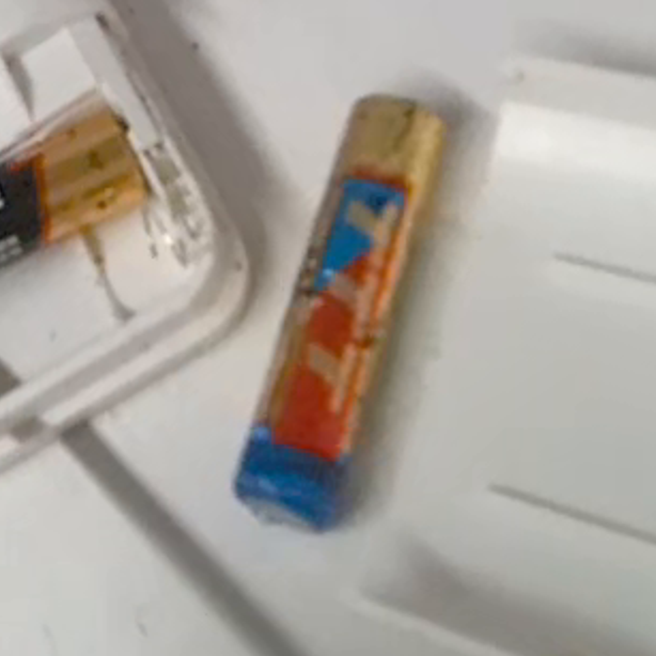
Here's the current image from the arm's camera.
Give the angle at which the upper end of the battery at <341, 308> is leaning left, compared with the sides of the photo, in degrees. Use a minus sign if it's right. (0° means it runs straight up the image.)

-16

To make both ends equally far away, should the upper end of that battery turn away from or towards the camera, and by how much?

Turn it towards the camera by 16°.

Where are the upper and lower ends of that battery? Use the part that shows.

<403, 98> and <278, 519>

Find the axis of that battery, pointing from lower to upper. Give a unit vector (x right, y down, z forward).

[0.29, -0.92, 0.26]

